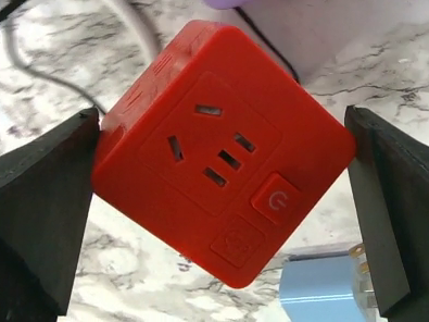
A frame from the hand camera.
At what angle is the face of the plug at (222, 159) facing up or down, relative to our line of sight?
20° down

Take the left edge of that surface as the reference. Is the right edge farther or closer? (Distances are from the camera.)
farther

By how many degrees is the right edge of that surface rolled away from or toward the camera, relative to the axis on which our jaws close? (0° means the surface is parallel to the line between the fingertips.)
11° away

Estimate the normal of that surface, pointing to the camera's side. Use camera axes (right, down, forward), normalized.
(0.12, 0.35, -0.93)

